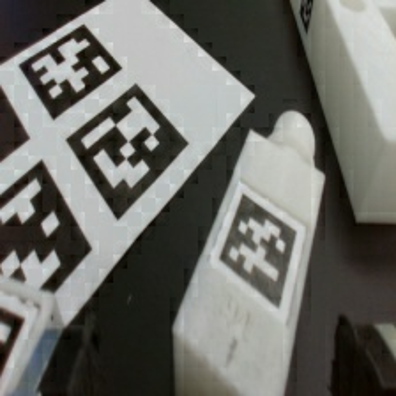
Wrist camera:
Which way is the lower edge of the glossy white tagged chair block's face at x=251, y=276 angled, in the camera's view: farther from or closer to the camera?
Closer to the camera.
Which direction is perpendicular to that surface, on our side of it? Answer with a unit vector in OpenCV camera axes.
[0.03, -0.72, -0.70]
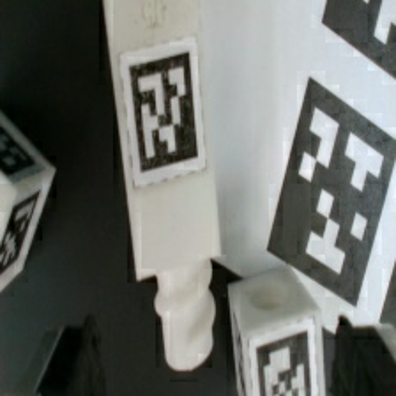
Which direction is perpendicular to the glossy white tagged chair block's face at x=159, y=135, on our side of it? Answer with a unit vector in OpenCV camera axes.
[0.06, 0.19, -0.98]
